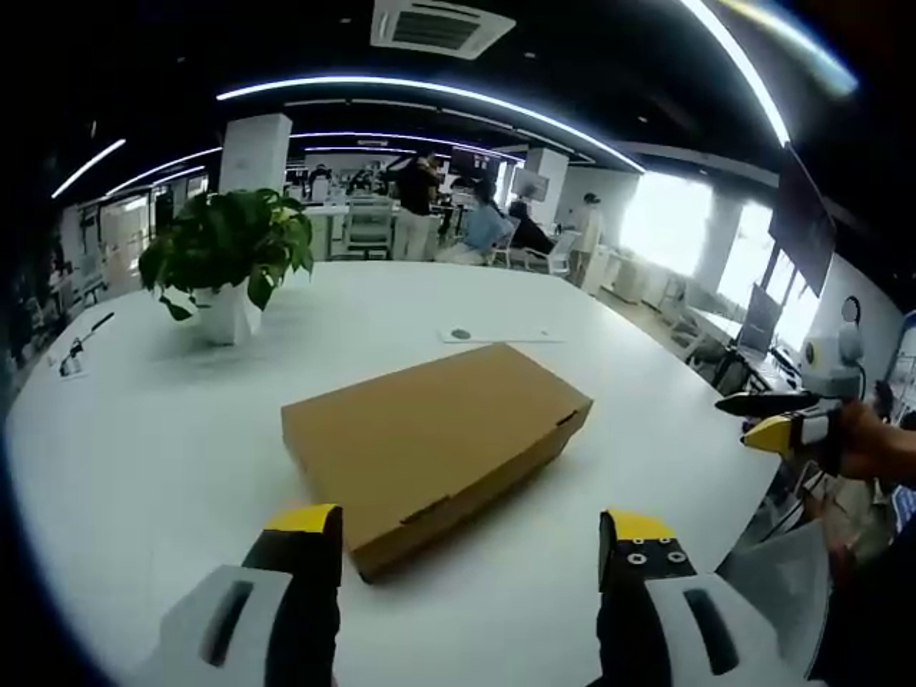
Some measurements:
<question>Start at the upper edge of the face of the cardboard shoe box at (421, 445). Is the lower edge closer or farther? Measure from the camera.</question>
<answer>closer</answer>
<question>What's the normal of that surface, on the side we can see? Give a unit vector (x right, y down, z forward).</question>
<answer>x=0.14, y=-0.87, z=-0.47</answer>
